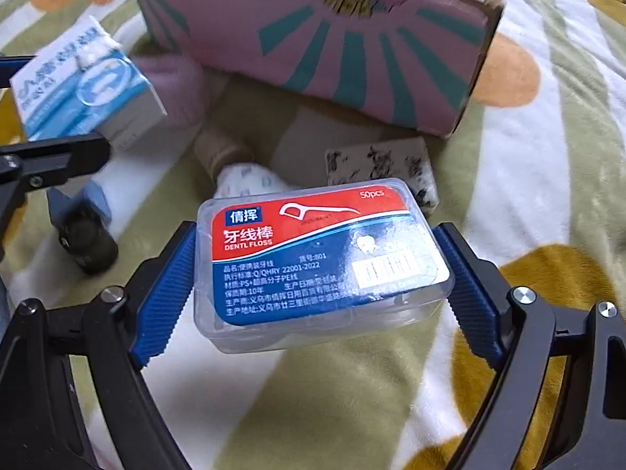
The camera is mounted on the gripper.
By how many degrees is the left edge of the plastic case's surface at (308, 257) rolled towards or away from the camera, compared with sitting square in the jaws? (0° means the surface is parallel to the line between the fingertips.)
Away by 1°

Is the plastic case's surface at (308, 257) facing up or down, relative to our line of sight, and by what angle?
Up by 30°

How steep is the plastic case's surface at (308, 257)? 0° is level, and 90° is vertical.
12°

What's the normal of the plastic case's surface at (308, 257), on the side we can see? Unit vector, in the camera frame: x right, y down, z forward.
(-0.02, -0.56, -0.83)

